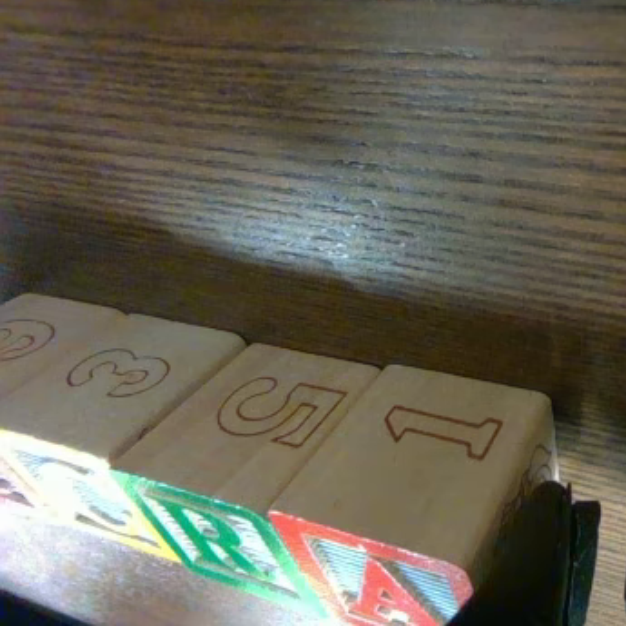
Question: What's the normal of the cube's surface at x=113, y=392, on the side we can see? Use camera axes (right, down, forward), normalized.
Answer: (-0.29, -0.78, -0.56)

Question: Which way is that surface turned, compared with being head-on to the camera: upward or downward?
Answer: up

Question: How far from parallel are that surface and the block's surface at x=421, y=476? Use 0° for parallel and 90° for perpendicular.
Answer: 1°

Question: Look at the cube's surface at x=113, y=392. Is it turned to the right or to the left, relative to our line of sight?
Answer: left

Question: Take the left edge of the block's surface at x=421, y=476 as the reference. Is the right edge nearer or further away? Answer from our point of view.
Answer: nearer

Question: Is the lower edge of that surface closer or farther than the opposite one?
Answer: closer

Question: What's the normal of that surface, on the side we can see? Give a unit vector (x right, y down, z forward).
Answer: (-0.29, -0.76, -0.57)

